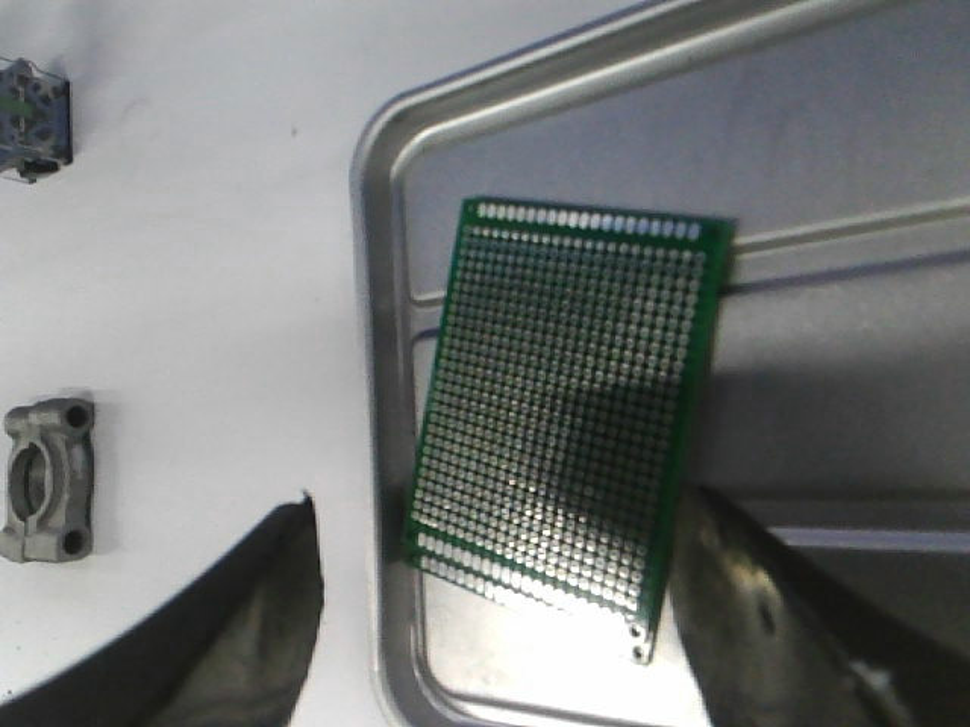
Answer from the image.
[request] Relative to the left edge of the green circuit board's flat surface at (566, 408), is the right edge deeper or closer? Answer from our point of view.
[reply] closer
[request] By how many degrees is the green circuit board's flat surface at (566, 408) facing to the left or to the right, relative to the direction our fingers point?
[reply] 34 deg to the left
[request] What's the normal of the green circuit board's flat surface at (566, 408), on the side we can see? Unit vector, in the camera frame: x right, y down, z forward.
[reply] (-0.54, -0.04, -0.84)
